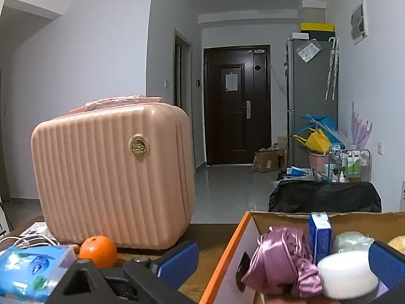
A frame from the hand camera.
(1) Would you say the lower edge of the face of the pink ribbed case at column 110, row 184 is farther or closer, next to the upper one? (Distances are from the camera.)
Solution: Farther
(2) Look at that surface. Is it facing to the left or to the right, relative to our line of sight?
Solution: To the left
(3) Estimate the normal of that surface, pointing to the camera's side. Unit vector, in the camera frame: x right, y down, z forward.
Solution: x=-0.21, y=0.15, z=-0.97
